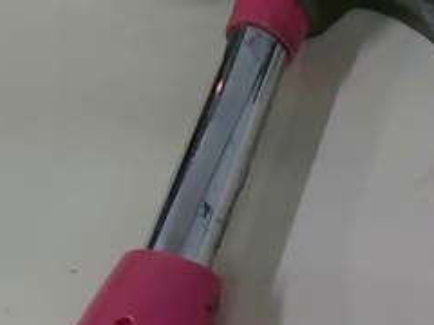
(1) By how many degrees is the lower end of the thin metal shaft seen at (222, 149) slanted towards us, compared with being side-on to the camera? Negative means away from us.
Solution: 28
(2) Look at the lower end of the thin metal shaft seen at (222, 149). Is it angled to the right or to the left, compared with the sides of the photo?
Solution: Left
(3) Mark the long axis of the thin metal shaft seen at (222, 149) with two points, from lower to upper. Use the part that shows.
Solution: (177, 259) and (269, 34)
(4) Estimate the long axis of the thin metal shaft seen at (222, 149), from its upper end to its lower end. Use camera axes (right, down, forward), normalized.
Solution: [-0.37, 0.82, -0.44]
